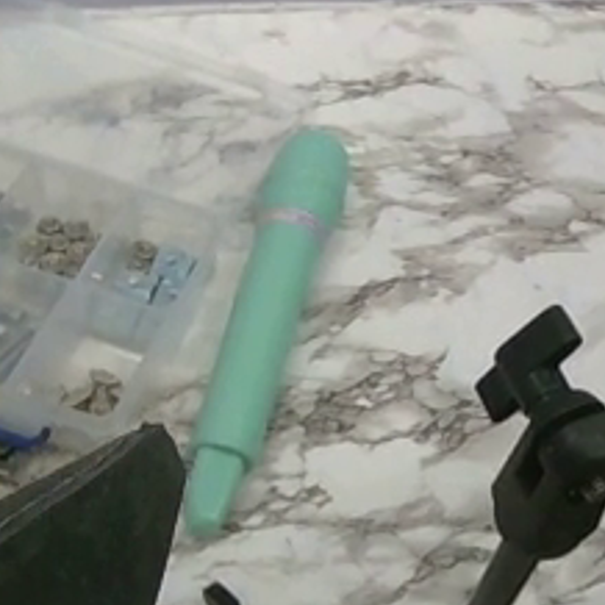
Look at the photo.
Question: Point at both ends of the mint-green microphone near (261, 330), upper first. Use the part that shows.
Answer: (321, 130) and (200, 536)

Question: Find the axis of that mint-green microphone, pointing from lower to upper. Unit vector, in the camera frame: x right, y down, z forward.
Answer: (0.22, -0.81, 0.55)

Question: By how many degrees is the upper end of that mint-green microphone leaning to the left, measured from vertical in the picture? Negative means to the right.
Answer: -17

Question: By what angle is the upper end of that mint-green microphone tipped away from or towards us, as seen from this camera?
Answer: 33° away

